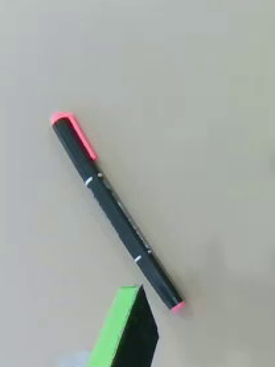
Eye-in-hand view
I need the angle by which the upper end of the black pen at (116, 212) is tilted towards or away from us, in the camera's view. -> 15° away from us
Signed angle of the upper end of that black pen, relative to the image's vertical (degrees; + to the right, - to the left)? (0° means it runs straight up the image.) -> -32
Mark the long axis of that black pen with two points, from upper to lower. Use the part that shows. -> (57, 112) and (180, 309)
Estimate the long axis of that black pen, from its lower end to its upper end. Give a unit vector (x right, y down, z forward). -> x=-0.52, y=-0.81, z=0.26
